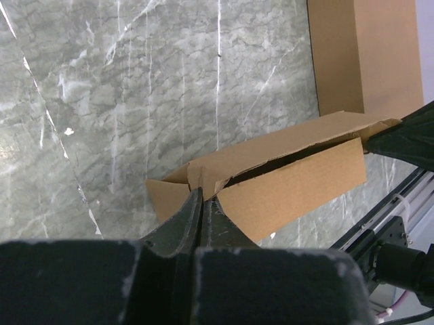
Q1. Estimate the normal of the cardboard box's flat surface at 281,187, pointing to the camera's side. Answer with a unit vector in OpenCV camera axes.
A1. [0.52, 0.06, -0.85]

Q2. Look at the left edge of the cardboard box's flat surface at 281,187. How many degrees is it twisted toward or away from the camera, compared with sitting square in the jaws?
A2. toward by 32°

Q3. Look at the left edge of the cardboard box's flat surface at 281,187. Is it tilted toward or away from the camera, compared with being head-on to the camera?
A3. toward

